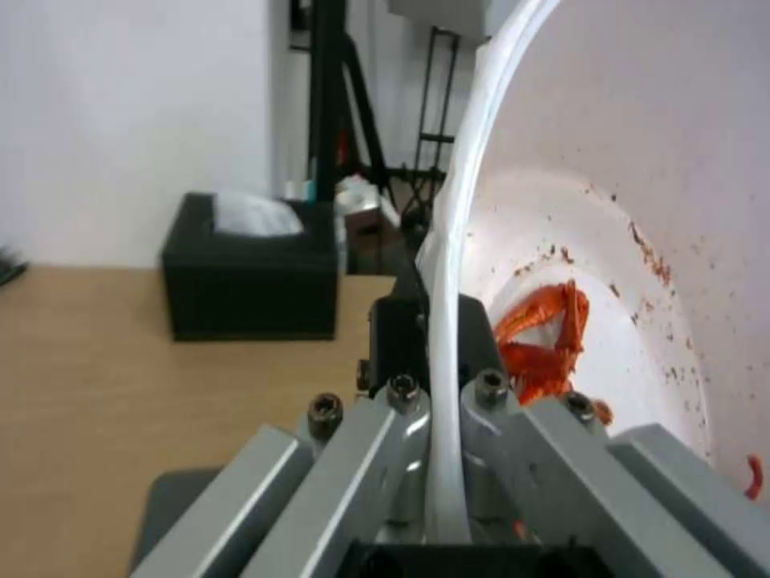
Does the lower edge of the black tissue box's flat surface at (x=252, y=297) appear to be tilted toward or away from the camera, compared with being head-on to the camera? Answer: Away.
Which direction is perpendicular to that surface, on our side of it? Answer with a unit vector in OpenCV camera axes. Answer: x=0.20, y=0.58, z=-0.79
